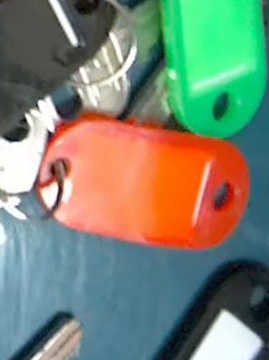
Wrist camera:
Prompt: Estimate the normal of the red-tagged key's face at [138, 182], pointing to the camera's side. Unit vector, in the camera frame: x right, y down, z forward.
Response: (0.57, 0.30, -0.76)

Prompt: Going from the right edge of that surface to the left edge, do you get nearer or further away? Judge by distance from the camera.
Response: Nearer.

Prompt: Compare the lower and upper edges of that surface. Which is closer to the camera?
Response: Upper.

